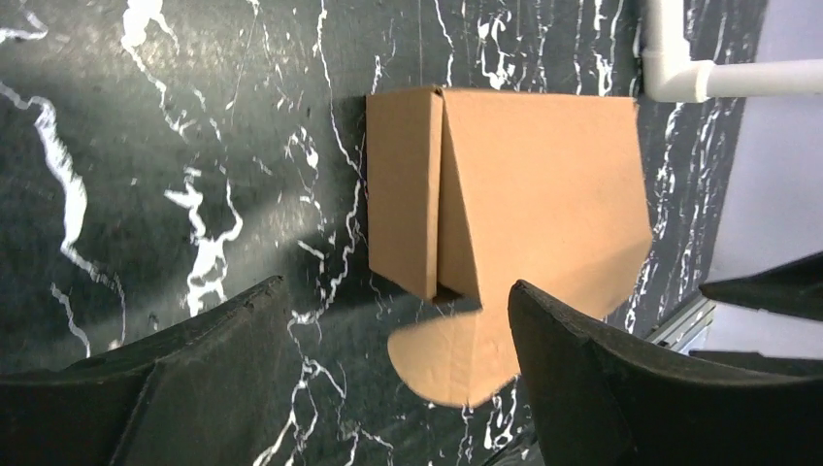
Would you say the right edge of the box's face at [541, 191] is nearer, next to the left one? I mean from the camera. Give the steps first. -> Normal (right, down, forward): [0.62, -0.05, -0.78]
Result: No
